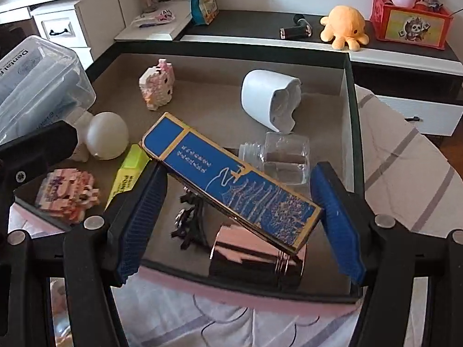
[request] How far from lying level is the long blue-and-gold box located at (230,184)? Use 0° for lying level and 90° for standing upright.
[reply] 6 degrees
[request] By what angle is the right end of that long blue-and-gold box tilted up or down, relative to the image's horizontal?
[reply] 36 degrees down
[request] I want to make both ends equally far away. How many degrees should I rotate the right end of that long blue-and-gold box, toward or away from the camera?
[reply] Turn it 21 degrees away from the camera
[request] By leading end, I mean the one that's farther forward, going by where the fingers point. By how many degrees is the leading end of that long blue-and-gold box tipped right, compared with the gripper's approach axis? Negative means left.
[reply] -54
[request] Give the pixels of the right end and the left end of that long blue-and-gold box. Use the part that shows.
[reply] (310,239) and (152,124)
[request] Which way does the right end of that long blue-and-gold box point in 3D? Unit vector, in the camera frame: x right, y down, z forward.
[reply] (0.76, 0.55, -0.34)
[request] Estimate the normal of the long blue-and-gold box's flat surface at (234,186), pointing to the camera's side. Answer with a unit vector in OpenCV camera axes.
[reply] (-0.05, -0.47, -0.88)
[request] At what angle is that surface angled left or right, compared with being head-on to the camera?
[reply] 3 degrees left
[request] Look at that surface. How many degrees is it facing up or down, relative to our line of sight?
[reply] 25 degrees up
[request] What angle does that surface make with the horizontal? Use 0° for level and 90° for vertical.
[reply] 7 degrees
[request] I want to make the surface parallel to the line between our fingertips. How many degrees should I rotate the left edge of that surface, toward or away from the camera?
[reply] Turn it 2 degrees toward the camera
